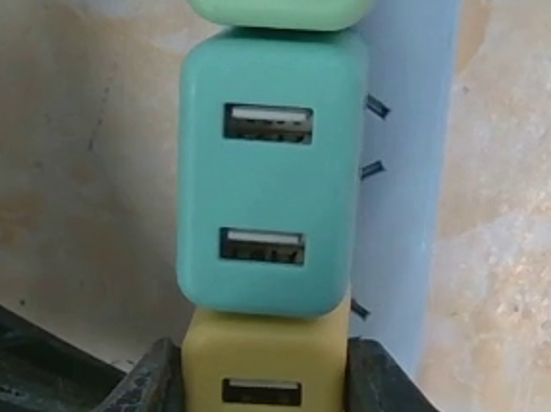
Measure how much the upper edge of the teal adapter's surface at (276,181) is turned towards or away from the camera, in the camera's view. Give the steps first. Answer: Normal (right, down, forward): x=-0.05, y=0.26, z=-0.96
Result: towards by 13°
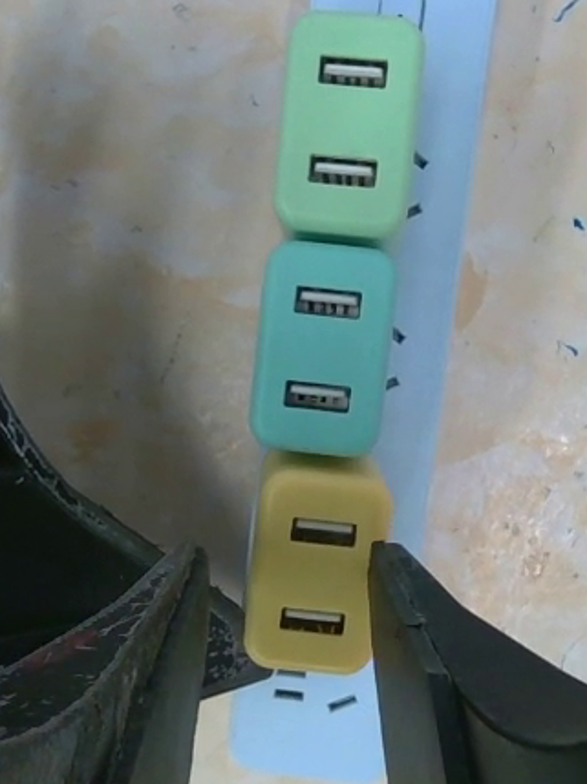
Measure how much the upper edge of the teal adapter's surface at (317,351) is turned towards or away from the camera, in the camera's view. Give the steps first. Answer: Normal (right, down, forward): x=-0.09, y=0.05, z=-0.99
Result: 0°
